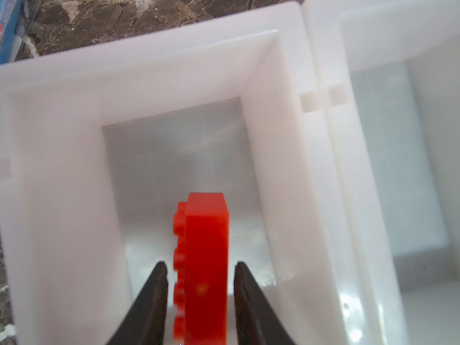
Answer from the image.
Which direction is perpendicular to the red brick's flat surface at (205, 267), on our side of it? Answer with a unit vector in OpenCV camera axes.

[0.17, -0.03, -0.98]

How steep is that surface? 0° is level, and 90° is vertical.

5 degrees

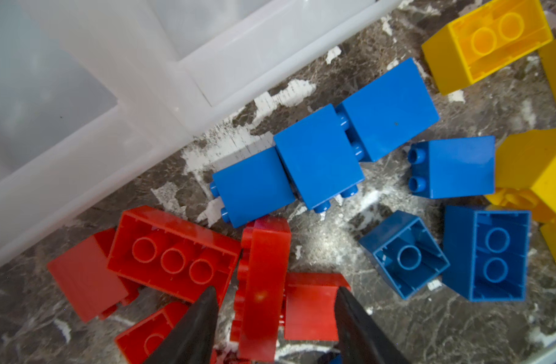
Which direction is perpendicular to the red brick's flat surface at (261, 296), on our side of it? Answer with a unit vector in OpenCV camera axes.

[0.06, 0.09, -0.99]

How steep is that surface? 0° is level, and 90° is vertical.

2 degrees

